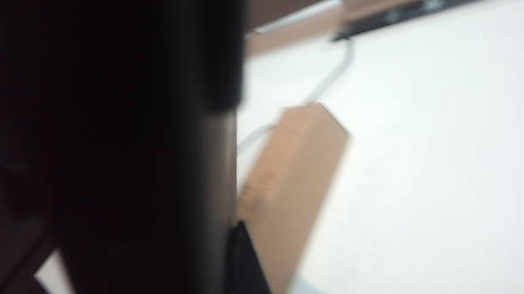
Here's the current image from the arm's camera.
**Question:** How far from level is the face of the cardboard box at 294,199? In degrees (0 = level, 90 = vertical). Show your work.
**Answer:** Normal (right, down, forward): [0.61, -0.09, -0.79]
Up: [-0.62, -0.60, -0.50]
Result: 86 deg

